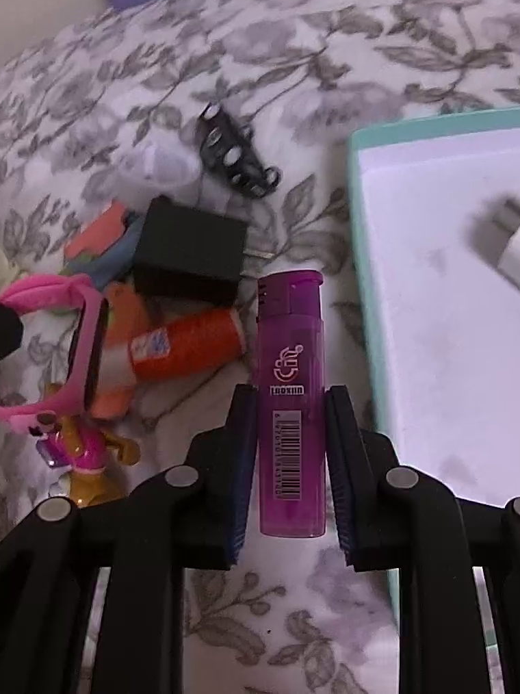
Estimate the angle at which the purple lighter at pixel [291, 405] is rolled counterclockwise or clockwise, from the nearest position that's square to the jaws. 2° CCW
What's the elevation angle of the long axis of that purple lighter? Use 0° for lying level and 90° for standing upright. 9°
